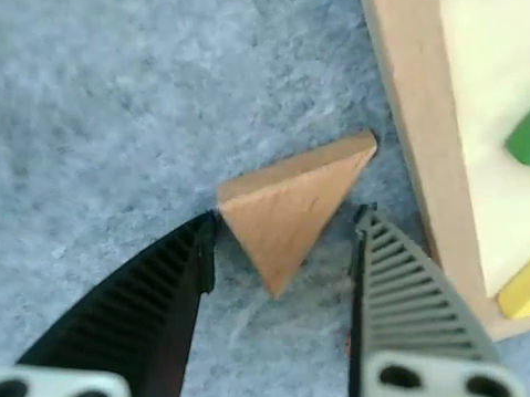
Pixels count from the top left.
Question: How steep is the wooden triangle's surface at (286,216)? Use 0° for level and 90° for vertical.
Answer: 1°.

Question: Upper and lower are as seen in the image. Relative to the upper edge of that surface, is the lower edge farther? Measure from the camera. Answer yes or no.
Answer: Yes.

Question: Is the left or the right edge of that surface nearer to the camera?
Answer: Left.

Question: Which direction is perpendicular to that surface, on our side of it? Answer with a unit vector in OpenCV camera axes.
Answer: x=0.14, y=0.63, z=-0.76

